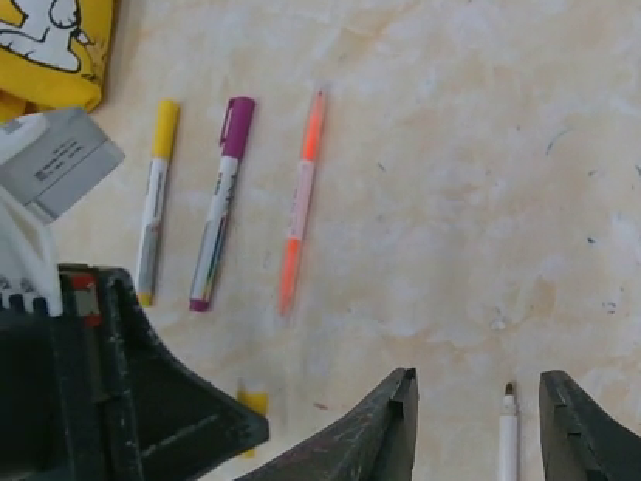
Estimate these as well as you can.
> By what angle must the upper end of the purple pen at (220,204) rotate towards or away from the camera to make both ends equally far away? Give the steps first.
Ends: upper (243,96); lower (197,311)
Axis, lower to upper (right, down, forward): [0.19, -0.96, 0.18]
Result: Turn it towards the camera by 12 deg
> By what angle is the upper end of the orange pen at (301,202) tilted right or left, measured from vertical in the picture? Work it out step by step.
Ends: upper (320,86); lower (283,315)
Result: Right by 9 deg
